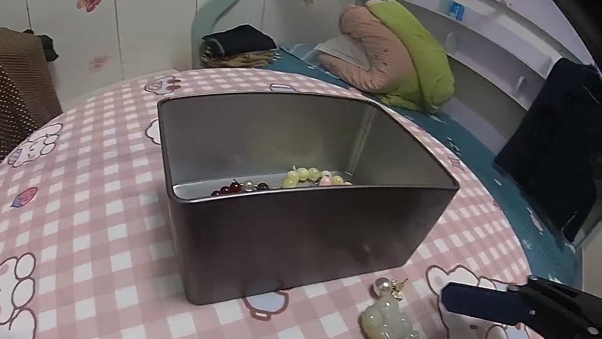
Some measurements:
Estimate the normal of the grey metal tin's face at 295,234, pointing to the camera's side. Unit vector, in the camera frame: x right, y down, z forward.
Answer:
x=0.38, y=0.58, z=-0.72
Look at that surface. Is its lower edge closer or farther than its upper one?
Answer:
farther
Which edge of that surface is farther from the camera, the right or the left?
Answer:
right
